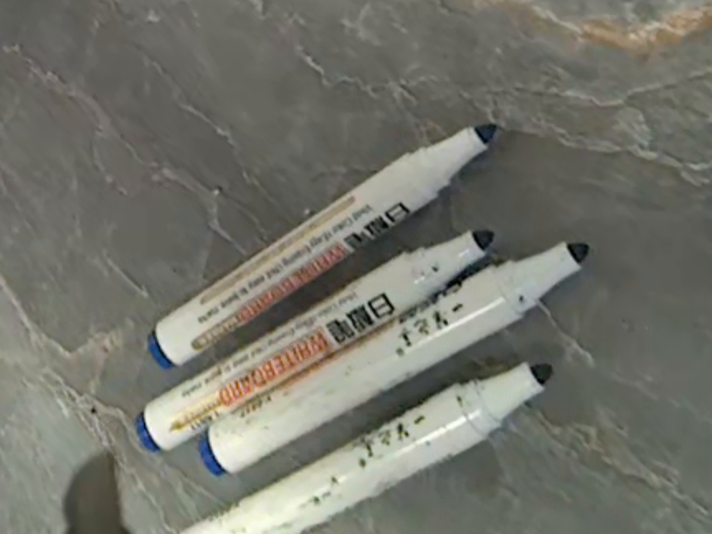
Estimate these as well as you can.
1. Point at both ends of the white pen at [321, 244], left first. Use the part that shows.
[153, 356] and [496, 127]
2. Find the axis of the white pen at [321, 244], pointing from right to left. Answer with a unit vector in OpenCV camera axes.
x=-0.80, y=0.51, z=0.32
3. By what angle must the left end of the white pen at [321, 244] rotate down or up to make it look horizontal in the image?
Turn it 34 degrees up.
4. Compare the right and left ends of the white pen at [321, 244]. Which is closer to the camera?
Right.
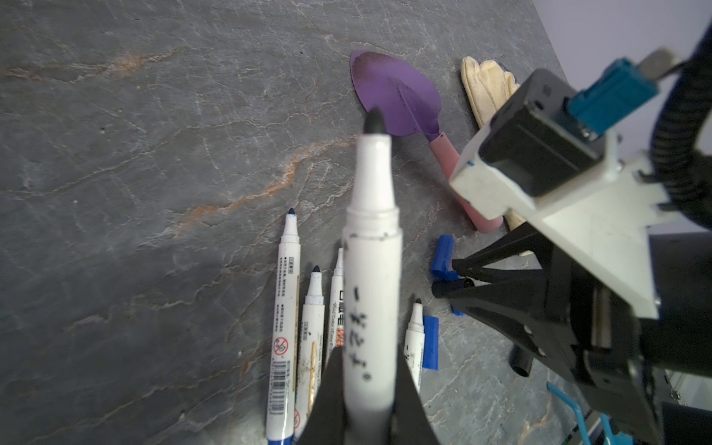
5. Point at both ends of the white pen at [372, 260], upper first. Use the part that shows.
[373, 108] and [370, 444]
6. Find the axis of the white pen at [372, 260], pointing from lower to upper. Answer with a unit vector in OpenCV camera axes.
x=0.00, y=-0.98, z=-0.17
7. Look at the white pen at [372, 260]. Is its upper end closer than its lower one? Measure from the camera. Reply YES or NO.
YES
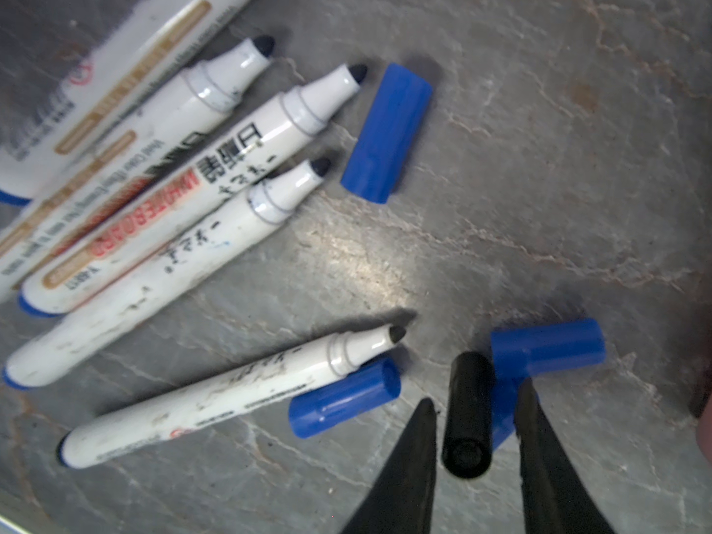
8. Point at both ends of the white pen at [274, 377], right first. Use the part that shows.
[405, 329] and [58, 457]
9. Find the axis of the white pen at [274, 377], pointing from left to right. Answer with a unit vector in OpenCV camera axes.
x=0.86, y=-0.31, z=-0.41
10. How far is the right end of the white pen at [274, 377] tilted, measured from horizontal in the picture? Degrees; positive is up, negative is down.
20
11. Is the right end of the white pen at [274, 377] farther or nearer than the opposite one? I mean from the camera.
Nearer.
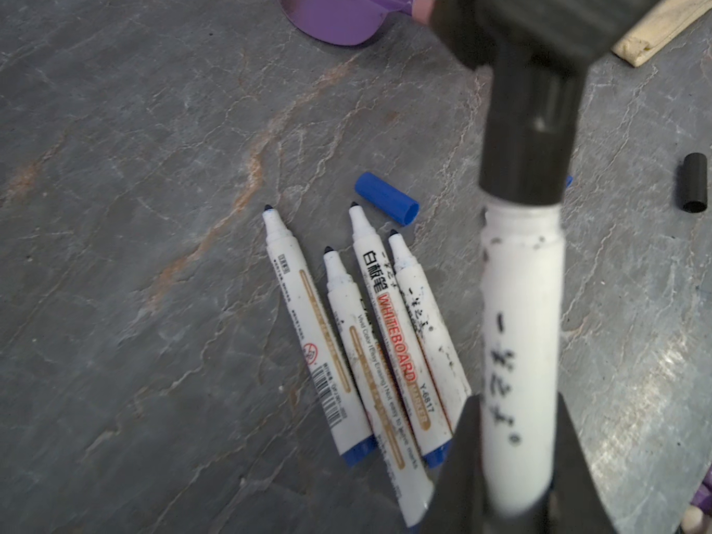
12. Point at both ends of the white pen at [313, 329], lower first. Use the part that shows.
[361, 459] and [267, 205]
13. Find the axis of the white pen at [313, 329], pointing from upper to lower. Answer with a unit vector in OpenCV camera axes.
x=0.38, y=0.84, z=-0.39
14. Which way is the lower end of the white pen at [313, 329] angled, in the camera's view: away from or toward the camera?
Toward.
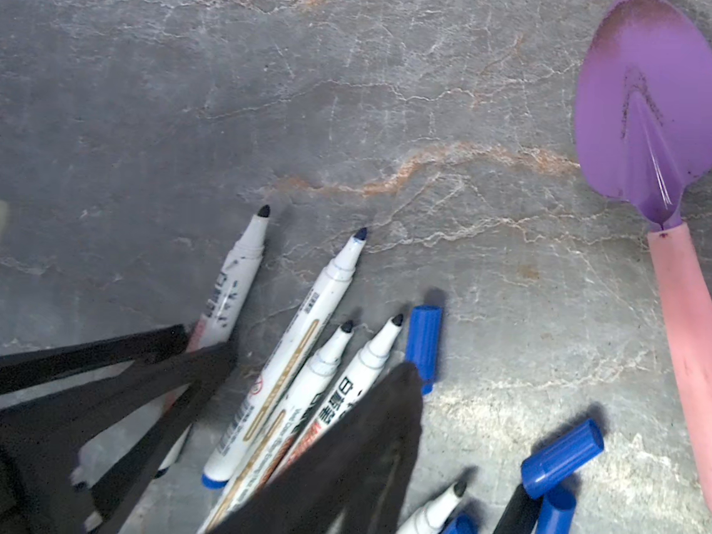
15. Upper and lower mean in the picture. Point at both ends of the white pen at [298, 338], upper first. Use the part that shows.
[365, 227] and [209, 487]
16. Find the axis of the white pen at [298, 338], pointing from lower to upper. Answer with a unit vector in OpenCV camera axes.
x=0.43, y=-0.82, z=-0.37
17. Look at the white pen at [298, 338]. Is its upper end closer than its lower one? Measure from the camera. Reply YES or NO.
YES
